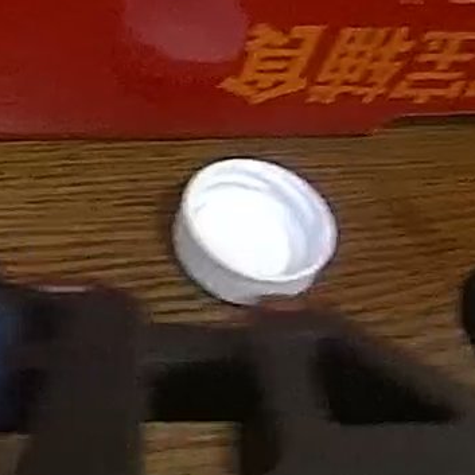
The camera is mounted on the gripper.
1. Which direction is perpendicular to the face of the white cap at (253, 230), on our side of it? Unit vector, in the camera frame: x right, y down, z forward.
[0.37, -0.59, -0.72]
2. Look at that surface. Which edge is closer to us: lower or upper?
the lower edge
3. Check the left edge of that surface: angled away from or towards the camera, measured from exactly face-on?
towards the camera
